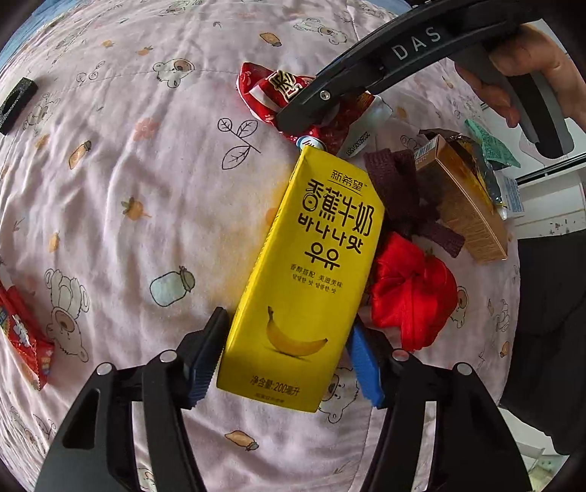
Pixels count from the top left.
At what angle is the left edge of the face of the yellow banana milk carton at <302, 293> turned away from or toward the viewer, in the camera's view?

Toward the viewer by 13°

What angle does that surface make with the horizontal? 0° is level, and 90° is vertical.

5°

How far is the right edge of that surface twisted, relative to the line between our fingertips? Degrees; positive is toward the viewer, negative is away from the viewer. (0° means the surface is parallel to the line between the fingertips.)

-7

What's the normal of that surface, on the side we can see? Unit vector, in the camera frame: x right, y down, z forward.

(0.18, -0.20, -0.96)

